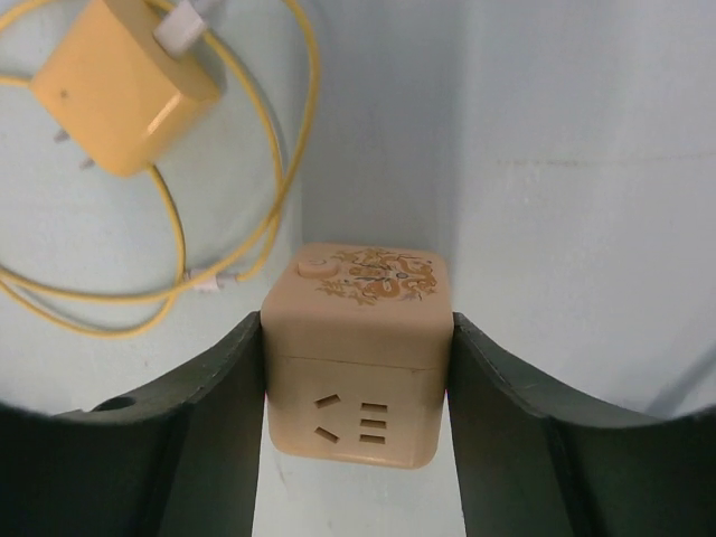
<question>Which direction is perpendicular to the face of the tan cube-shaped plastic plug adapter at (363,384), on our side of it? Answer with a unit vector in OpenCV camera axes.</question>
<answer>[-0.12, 0.38, -0.92]</answer>
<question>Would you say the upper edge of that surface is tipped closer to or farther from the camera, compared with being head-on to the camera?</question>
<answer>closer to the camera</answer>
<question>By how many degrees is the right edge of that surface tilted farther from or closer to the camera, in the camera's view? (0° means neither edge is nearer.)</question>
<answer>8° closer to the camera</answer>
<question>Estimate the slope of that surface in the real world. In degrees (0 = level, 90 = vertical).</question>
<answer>2°</answer>
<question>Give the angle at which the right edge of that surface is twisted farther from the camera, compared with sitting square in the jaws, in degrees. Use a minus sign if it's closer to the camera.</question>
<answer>-6</answer>
